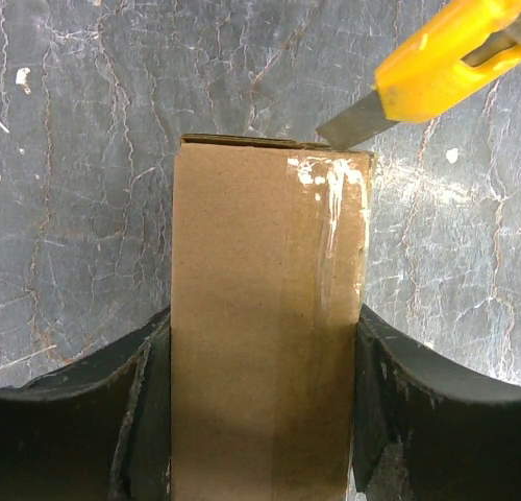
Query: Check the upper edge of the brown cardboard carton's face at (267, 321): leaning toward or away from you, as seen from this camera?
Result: Toward.
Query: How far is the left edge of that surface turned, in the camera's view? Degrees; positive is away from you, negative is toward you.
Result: -4
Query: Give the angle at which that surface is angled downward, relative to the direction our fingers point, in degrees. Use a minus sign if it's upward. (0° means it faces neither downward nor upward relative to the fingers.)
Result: -43
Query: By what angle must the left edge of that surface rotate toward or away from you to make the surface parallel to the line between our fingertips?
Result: Turn it 4 degrees away from me.
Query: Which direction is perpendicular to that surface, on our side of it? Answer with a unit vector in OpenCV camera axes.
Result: [0.04, 0.11, -0.99]
